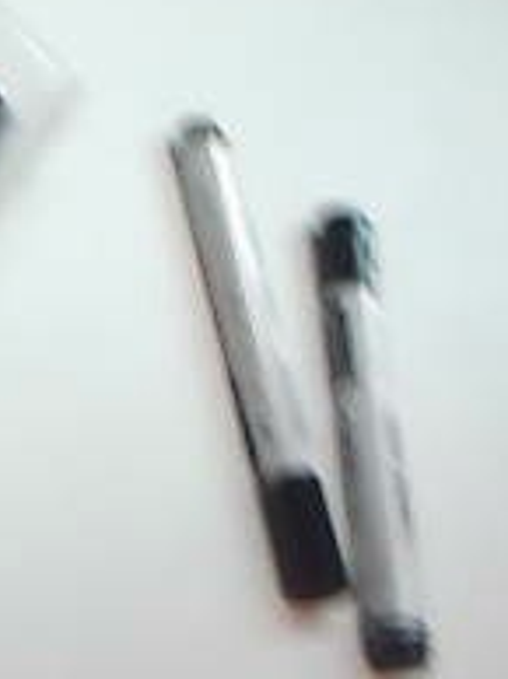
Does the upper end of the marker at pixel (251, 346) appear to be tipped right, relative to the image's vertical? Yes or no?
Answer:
no
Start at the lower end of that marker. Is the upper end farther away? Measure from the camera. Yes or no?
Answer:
yes
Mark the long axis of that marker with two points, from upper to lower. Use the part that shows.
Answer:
(189, 119) and (320, 598)
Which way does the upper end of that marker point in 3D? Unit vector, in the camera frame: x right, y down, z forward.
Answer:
[-0.22, -0.88, 0.42]
